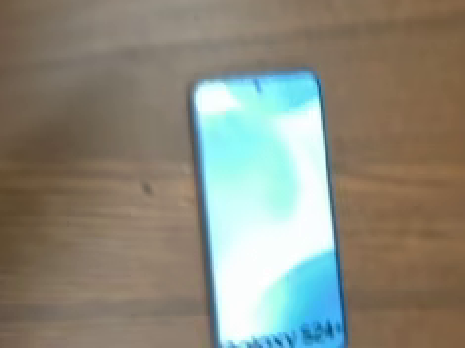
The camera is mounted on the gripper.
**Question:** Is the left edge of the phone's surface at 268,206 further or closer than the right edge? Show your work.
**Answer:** Normal (right, down, forward): (0.25, 0.18, -0.95)
Result: Closer

